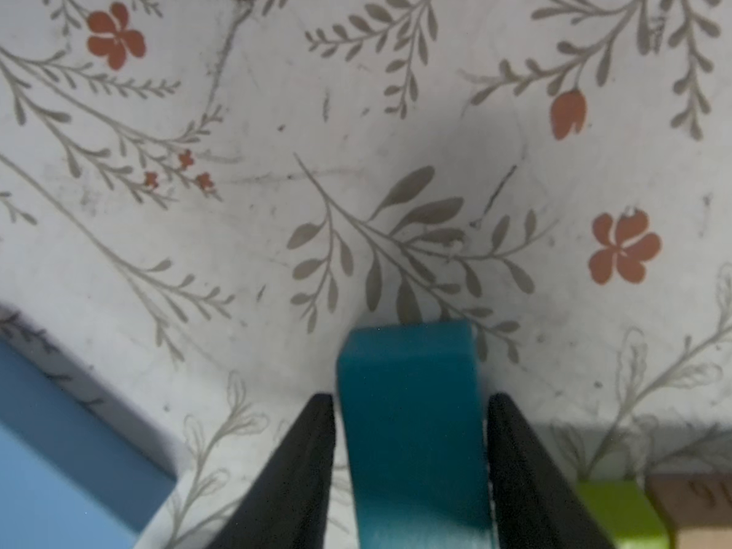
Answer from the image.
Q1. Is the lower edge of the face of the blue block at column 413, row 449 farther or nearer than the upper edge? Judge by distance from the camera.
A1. farther

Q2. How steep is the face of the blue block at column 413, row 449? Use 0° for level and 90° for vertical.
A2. 5 deg

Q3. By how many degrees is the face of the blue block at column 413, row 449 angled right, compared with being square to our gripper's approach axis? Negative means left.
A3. -3

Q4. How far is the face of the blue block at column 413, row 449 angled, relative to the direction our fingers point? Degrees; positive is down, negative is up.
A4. -27

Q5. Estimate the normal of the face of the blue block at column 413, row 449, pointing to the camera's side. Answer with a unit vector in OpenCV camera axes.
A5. [-0.15, 0.21, -0.97]

